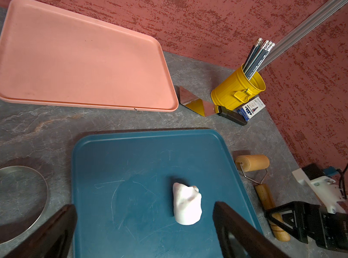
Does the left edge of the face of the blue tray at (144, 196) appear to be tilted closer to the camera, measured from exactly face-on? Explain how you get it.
Normal (right, down, forward): (0.54, -0.44, -0.72)
Result: Yes
